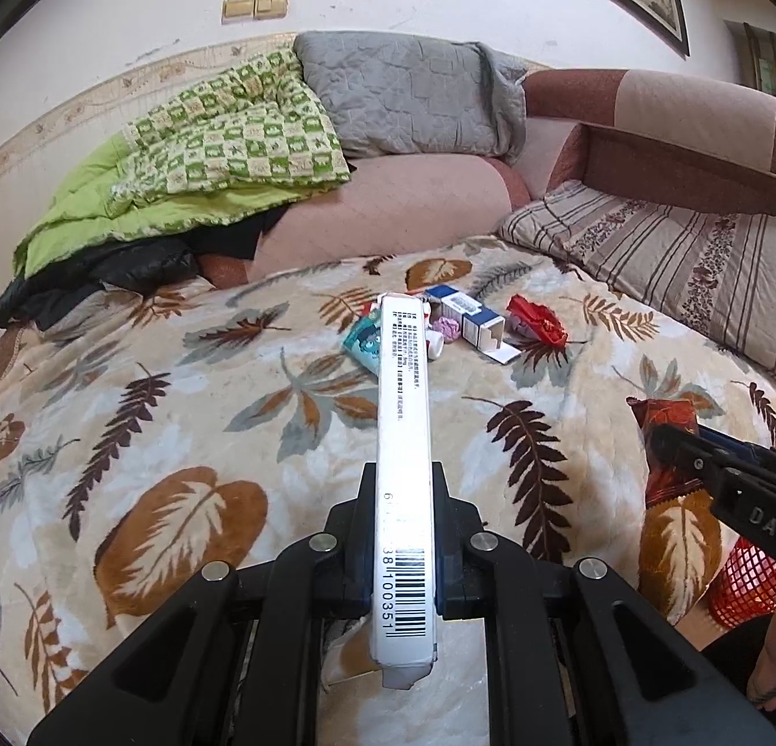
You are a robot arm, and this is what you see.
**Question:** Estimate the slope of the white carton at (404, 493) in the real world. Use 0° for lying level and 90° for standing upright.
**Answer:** 21°

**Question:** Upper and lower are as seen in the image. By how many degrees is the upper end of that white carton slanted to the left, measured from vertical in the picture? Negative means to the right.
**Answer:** 1

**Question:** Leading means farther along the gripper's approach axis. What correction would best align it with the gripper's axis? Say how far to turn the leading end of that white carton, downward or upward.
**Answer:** turn it down by 44°

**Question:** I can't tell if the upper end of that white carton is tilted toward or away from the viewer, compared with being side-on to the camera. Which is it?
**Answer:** away

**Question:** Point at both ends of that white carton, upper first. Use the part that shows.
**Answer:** (401, 293) and (406, 688)

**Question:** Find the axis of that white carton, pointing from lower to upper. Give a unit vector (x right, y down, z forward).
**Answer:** [0.01, -0.84, 0.54]

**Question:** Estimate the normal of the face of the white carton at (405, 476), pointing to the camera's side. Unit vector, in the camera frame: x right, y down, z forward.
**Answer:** [0.10, -0.54, -0.84]

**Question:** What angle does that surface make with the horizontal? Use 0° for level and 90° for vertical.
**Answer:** 22°

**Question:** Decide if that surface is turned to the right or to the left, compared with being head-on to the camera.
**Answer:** right

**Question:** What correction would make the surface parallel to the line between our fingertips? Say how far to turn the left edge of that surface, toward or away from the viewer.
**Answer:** turn it away from the viewer by 7°

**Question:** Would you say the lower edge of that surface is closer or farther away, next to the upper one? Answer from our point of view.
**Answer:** closer

